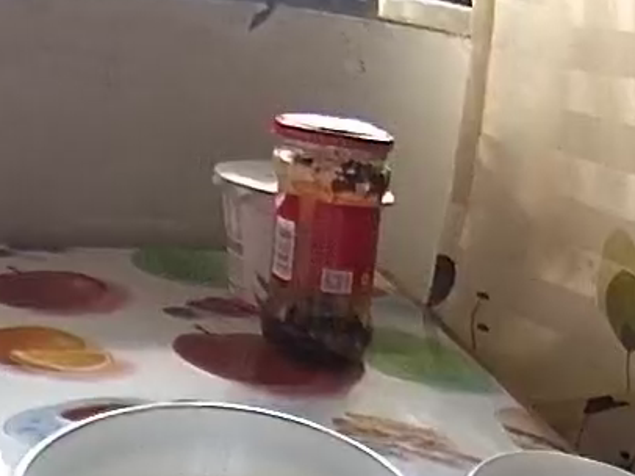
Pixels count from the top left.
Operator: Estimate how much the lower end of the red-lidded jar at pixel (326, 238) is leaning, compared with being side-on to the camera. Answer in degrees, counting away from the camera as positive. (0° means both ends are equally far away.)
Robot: 12
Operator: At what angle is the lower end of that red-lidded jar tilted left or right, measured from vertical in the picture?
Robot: 5 degrees left
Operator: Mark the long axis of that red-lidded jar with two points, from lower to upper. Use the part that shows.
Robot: (312, 360) and (335, 115)
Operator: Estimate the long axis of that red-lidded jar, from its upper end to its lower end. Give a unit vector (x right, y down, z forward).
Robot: x=-0.13, y=0.97, z=0.21
